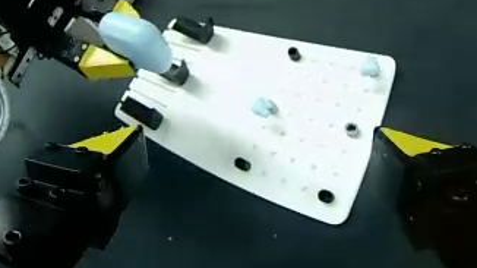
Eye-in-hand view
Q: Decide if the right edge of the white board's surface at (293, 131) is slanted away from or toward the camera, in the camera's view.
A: Toward.
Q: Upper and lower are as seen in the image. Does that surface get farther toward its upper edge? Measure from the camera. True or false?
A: True.
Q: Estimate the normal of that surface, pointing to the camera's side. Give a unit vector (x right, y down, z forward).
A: (-0.41, -0.33, -0.85)
